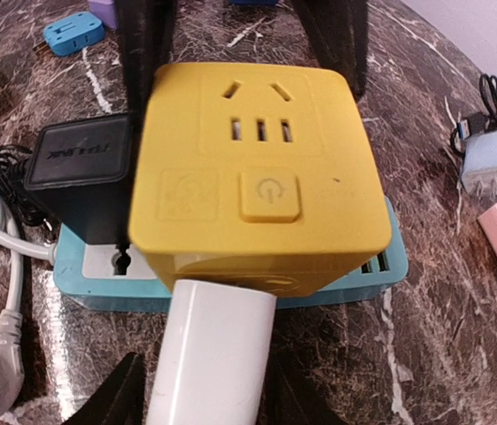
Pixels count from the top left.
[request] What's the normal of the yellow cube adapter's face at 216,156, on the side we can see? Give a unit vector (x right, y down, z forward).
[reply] x=0.12, y=-0.41, z=-0.91
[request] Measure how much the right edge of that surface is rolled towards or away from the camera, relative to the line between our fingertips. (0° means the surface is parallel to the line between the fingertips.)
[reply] 0 degrees
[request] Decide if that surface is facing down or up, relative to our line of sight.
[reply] up
